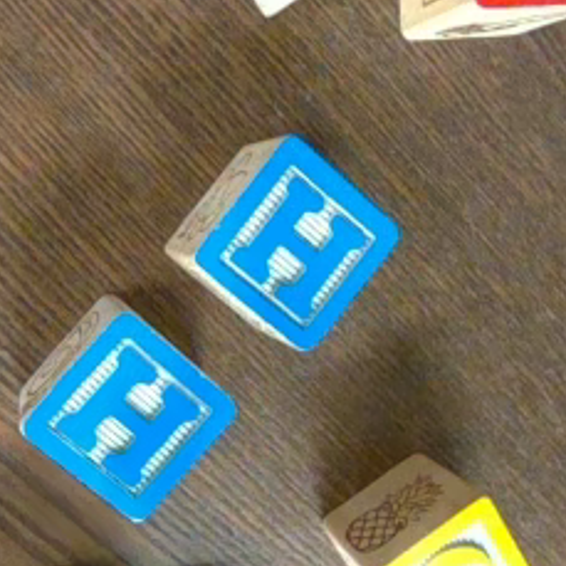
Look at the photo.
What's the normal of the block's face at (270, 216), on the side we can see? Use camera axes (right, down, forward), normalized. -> [0.31, 0.09, -0.94]
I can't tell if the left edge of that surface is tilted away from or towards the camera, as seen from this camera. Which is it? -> towards
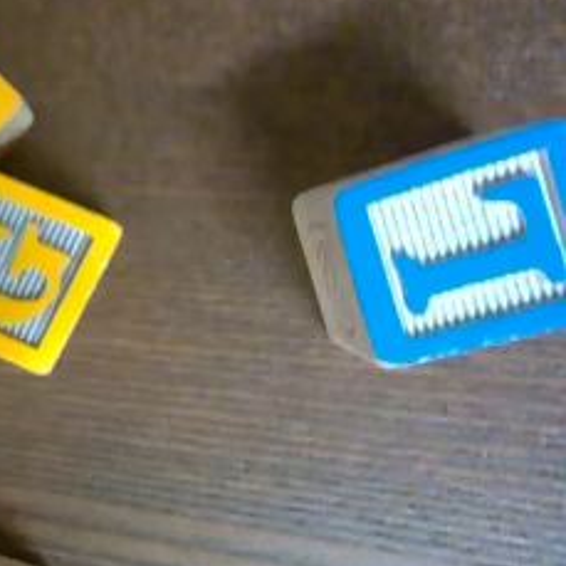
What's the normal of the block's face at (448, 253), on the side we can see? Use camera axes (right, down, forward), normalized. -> [0.21, 0.06, -0.98]
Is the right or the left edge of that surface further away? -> right
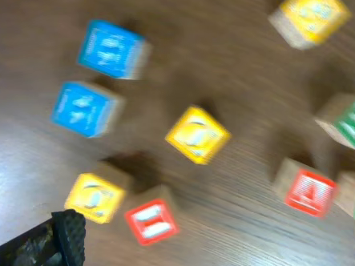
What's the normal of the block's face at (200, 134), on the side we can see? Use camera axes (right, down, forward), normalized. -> [-0.09, 0.18, -0.98]
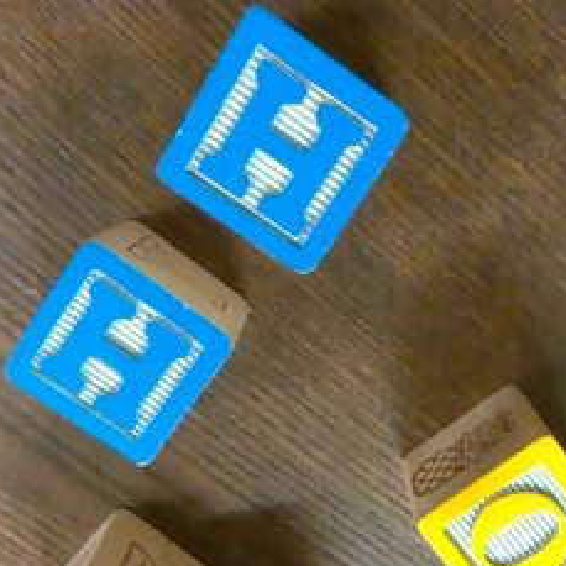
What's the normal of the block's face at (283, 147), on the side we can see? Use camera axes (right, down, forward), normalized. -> [-0.07, 0.19, -0.98]
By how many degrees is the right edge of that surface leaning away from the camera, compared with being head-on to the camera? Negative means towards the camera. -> -4
